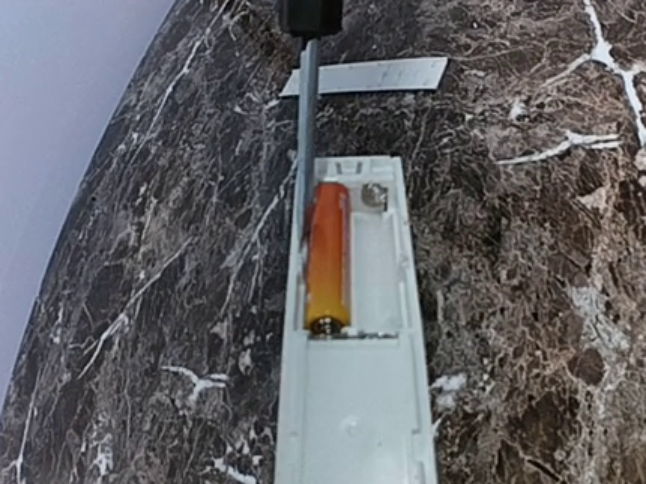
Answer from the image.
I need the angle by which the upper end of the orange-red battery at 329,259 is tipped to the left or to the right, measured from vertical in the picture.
2° right
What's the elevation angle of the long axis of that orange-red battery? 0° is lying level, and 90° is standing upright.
9°
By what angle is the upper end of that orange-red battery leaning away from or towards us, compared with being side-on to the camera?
41° away
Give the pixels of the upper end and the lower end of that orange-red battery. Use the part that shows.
332,183 and 327,334
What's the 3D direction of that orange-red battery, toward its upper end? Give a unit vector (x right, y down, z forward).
(0.04, -0.75, 0.66)
